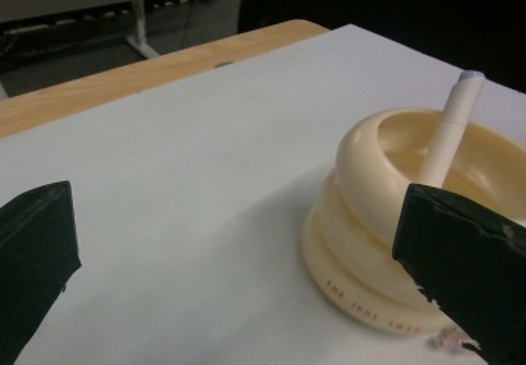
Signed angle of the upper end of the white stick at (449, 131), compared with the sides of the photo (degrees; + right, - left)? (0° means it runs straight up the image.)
21
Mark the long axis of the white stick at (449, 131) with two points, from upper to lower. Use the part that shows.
(472, 71) and (429, 185)
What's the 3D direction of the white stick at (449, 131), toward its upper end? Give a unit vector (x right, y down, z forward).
[0.32, -0.95, -0.02]
